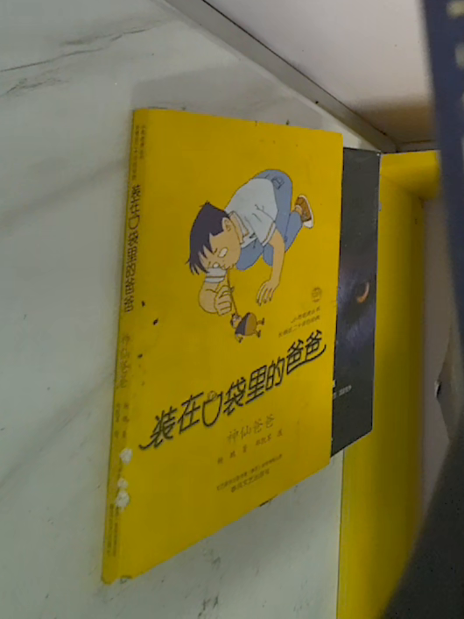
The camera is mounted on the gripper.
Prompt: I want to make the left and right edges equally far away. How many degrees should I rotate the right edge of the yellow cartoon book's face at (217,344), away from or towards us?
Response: Turn it towards us by 40°

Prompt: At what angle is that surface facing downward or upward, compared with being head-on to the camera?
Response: Downward by 6°

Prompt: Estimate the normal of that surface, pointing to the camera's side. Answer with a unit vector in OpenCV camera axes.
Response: x=0.65, y=0.06, z=-0.75

